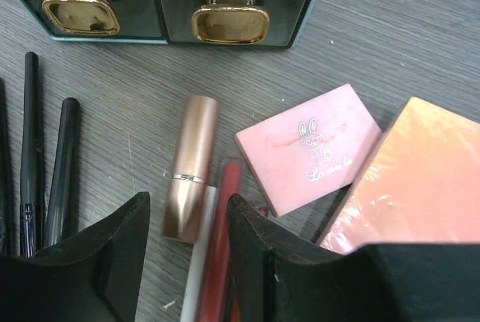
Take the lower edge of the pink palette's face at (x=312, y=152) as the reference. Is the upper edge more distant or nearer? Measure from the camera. more distant
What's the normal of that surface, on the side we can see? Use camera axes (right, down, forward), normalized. [0.06, -0.26, -0.96]
